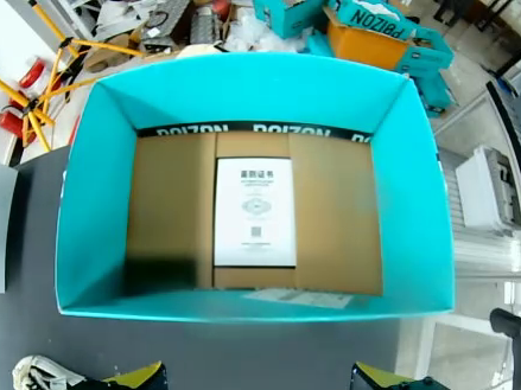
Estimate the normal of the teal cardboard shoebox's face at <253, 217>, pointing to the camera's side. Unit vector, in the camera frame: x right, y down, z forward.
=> (0.01, -0.32, -0.95)
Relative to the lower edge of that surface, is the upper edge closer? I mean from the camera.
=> no
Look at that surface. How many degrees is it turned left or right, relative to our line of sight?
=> left by 1 deg
